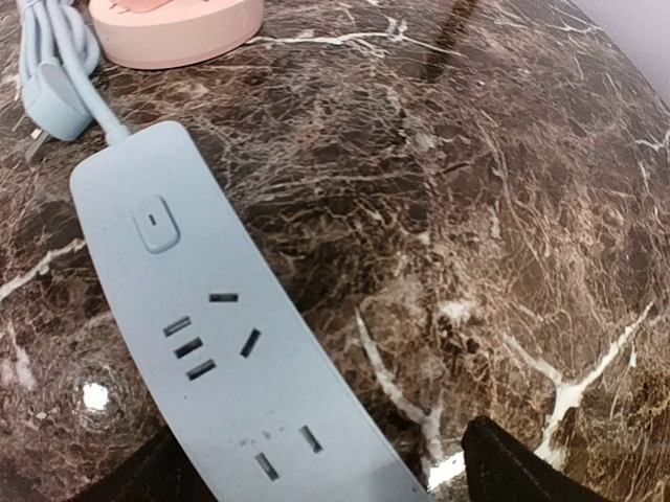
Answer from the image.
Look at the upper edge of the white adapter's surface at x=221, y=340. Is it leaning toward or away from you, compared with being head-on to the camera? away from me
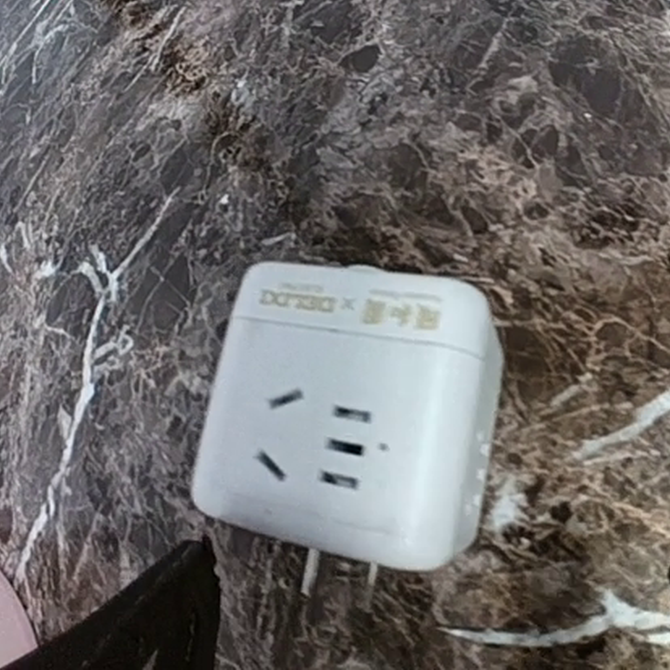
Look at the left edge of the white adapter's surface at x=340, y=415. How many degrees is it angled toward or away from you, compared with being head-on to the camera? away from me by 21 deg
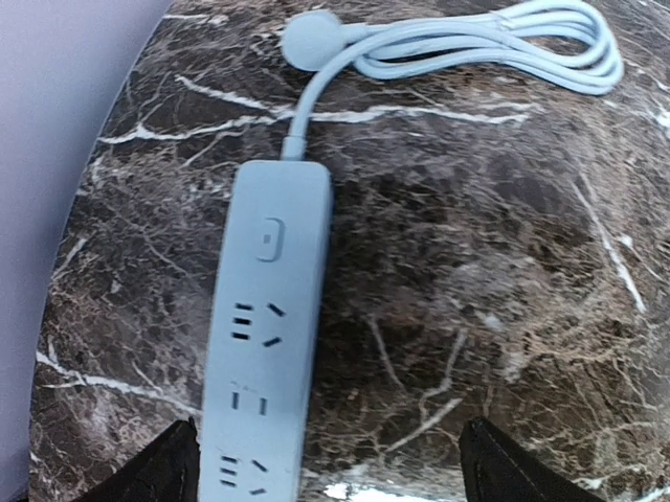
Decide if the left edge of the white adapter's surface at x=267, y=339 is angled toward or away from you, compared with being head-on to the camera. away from me
